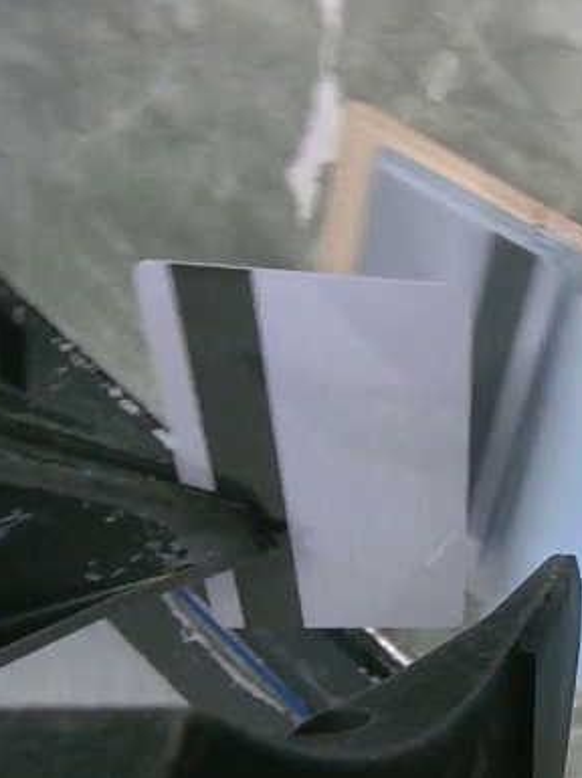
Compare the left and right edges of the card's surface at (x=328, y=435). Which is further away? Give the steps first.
Normal (right, down, forward): [-0.23, 0.51, -0.83]
Result: left

